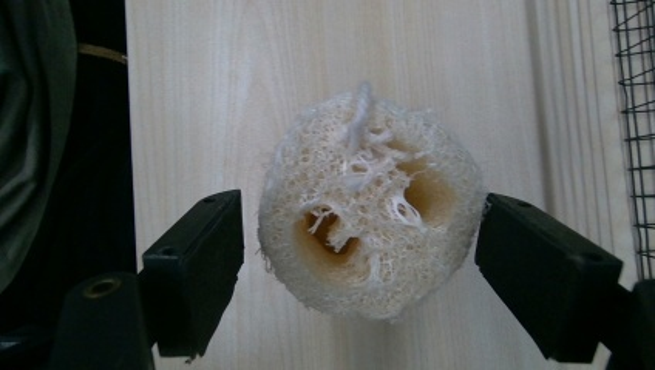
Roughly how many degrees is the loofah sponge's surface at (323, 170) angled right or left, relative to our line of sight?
1 degree right
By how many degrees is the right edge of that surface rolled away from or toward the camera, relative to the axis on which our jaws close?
1 degree away
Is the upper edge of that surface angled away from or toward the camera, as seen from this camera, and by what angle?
5 degrees toward
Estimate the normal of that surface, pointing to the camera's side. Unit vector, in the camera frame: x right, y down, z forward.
x=0.03, y=0.13, z=-0.99
